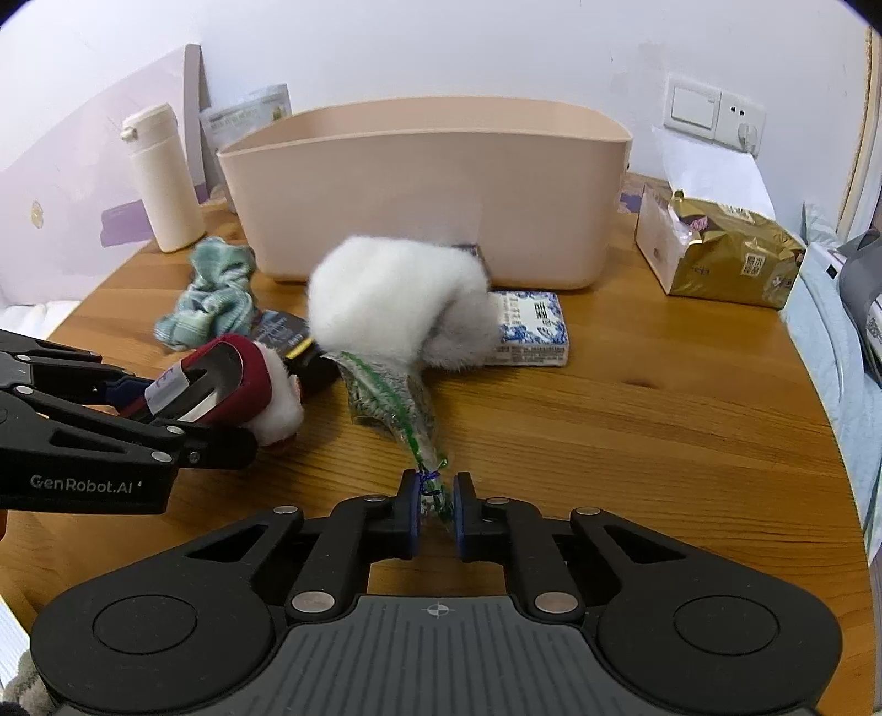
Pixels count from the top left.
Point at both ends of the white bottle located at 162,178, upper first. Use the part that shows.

143,109 and 186,246

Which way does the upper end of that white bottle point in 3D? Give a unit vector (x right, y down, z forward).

x=-0.02, y=-0.71, z=-0.70

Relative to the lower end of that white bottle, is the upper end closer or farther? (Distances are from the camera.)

closer

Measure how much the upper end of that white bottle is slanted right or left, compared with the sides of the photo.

left by 17 degrees

